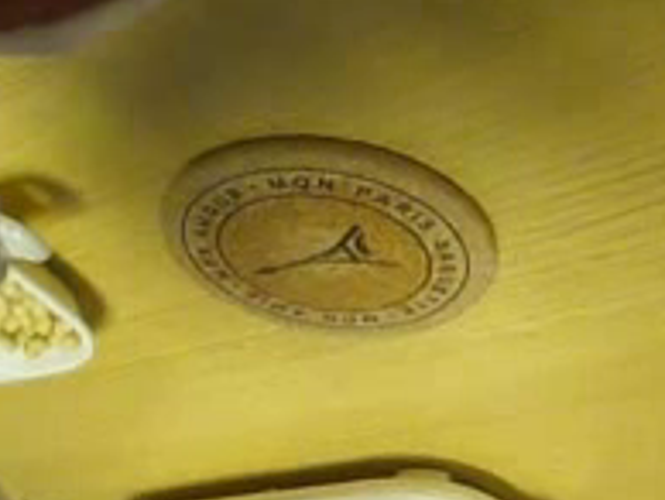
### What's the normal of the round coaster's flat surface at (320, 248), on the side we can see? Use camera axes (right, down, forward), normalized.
x=-0.15, y=0.82, z=-0.56

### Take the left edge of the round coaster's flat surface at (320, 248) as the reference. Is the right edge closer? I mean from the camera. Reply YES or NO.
YES

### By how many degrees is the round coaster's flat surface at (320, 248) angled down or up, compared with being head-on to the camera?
56° down.

